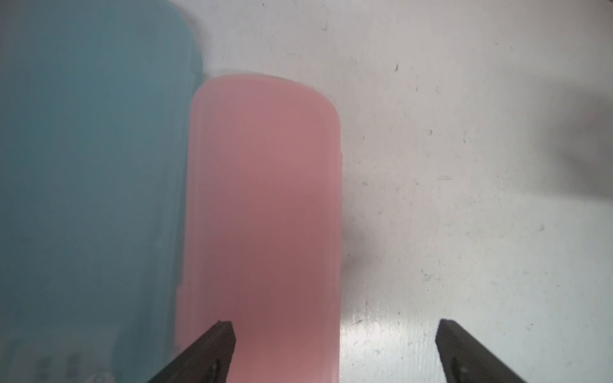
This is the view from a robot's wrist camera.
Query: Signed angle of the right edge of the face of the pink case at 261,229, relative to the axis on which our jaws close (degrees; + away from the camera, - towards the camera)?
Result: 14
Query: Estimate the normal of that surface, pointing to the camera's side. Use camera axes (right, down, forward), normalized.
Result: [0.16, -0.12, -0.98]
